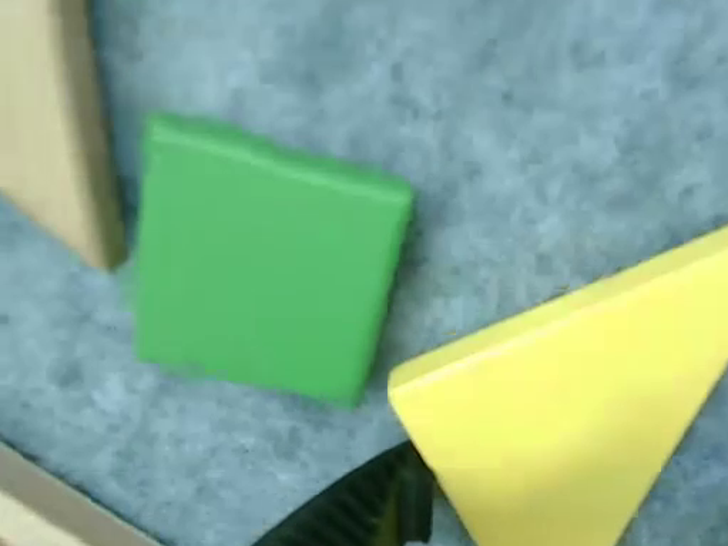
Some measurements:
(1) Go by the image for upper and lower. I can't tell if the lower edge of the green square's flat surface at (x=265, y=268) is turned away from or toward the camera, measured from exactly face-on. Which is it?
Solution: Away from the camera.
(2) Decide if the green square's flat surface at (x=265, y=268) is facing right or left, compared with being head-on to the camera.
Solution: Left.
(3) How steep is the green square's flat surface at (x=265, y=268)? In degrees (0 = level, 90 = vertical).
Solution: 3 degrees.
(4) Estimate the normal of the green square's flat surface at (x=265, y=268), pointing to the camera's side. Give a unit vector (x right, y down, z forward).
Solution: [-0.10, 0.41, -0.91]
